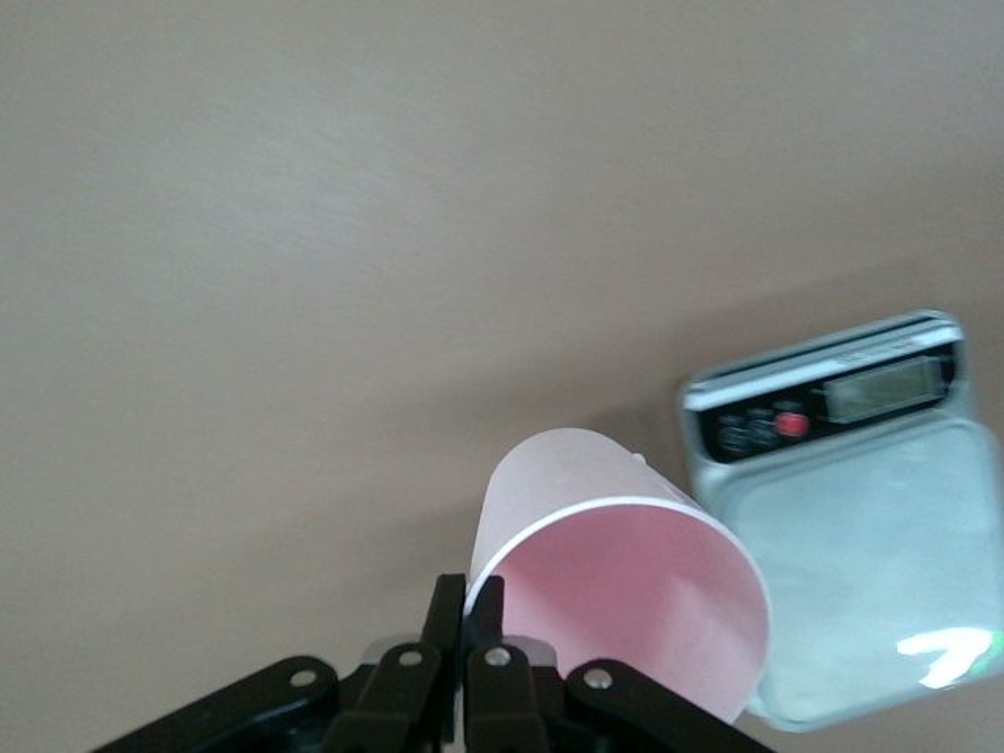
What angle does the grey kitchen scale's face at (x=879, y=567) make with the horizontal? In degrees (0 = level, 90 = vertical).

3 deg

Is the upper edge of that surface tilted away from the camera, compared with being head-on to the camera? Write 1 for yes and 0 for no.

0

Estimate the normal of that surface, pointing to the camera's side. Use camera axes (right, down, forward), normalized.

x=0.02, y=0.15, z=-0.99

